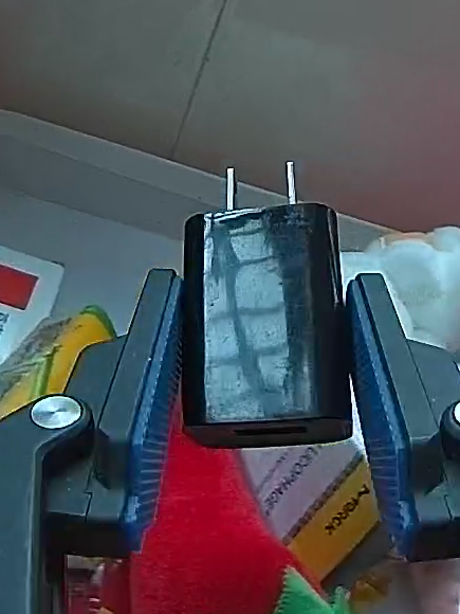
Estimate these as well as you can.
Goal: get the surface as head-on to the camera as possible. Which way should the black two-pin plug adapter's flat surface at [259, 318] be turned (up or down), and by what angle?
turn it down by 20 degrees
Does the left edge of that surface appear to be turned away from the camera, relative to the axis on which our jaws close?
yes
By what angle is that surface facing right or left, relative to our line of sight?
left by 10 degrees
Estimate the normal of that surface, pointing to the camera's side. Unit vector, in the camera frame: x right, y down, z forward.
[-0.20, -0.35, -0.91]
